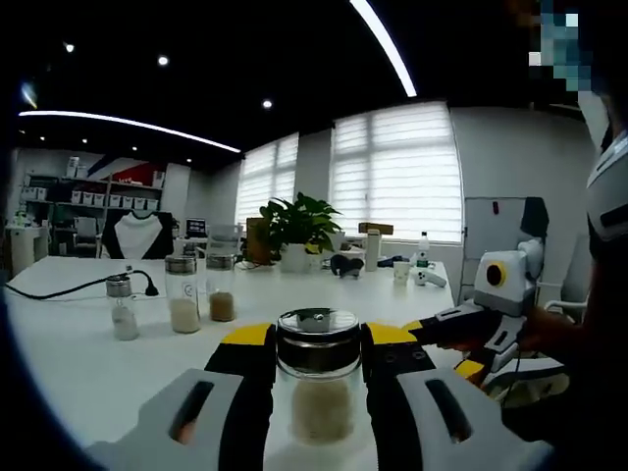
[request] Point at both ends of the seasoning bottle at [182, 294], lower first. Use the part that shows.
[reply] [187, 332] and [180, 255]
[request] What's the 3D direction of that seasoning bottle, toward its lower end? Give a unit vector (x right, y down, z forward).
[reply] (-0.05, 1.00, 0.01)
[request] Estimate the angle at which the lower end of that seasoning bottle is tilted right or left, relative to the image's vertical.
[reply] 5 degrees right
